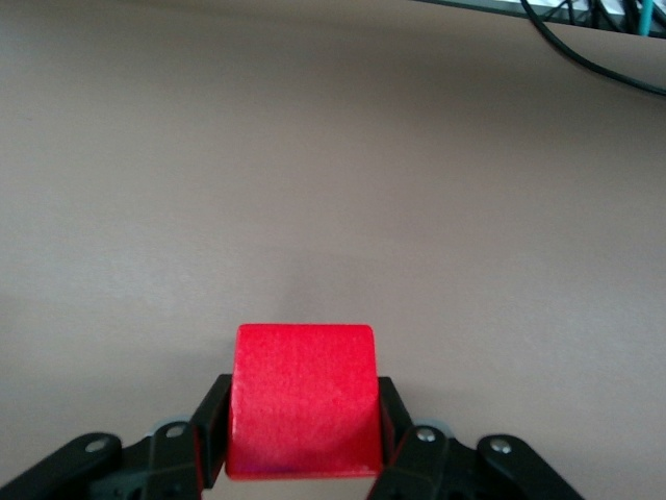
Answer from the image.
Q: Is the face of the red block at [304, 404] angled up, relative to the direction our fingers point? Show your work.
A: Normal (right, down, forward): (0.09, -0.44, -0.90)
Fingers: (0.00, -0.11, 0.99)
Result: yep
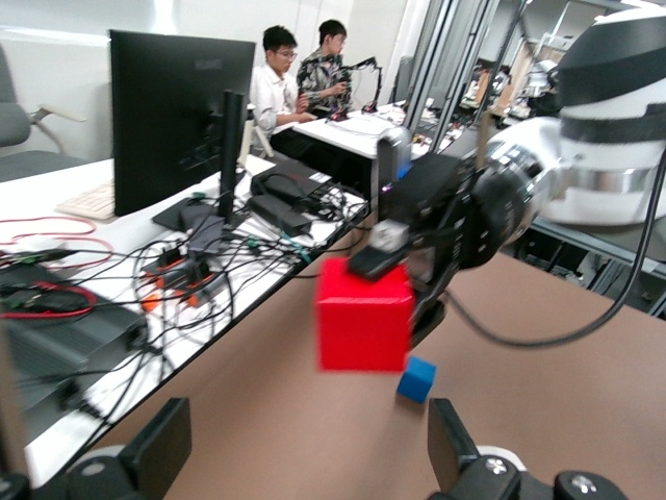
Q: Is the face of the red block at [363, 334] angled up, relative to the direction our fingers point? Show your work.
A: Normal (right, down, forward): (-0.02, 0.37, -0.93)
Fingers: (0.01, -0.08, 1.00)
Result: nope
